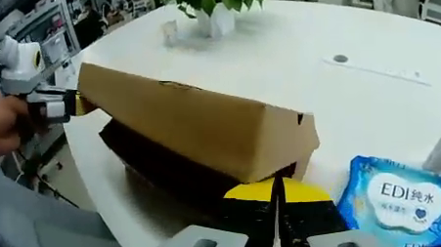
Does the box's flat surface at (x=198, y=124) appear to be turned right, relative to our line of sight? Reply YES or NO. NO
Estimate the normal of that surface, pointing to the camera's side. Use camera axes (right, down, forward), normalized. [-0.54, -0.04, -0.84]
